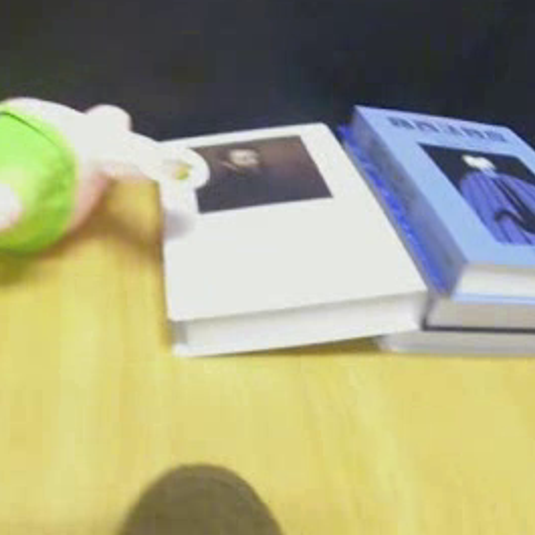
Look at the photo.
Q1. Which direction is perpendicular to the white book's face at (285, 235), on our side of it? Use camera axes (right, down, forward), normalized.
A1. [-0.05, -0.78, -0.62]

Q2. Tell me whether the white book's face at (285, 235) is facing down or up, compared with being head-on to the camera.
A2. up

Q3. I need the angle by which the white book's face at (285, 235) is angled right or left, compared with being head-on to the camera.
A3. left by 4 degrees

